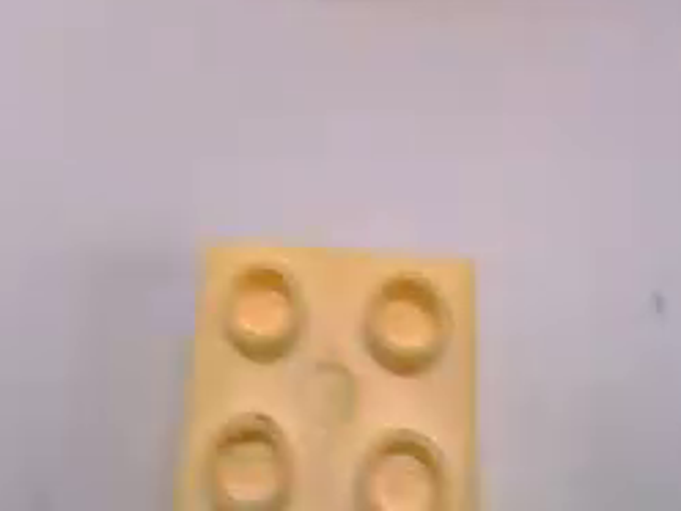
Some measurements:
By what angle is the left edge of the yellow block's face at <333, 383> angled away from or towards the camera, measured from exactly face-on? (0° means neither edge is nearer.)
Towards by 2°
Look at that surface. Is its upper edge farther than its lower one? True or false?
True
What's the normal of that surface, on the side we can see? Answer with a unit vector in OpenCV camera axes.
[0.03, -0.30, -0.95]
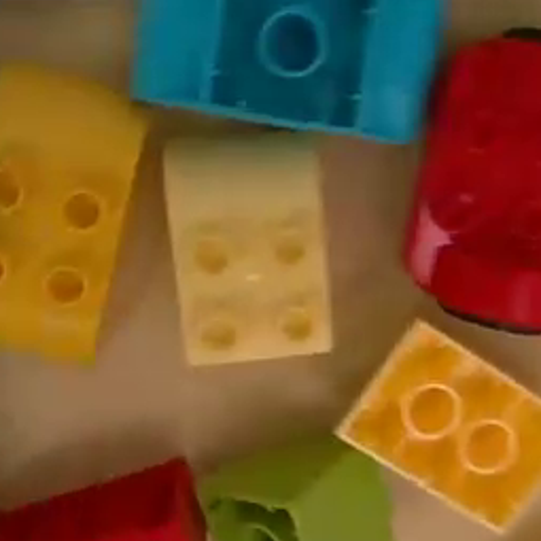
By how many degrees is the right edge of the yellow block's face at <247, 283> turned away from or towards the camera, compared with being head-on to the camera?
Away by 2°
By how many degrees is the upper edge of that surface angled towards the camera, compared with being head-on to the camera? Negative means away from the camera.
8
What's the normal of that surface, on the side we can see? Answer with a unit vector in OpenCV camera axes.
[0.06, 0.12, -0.99]
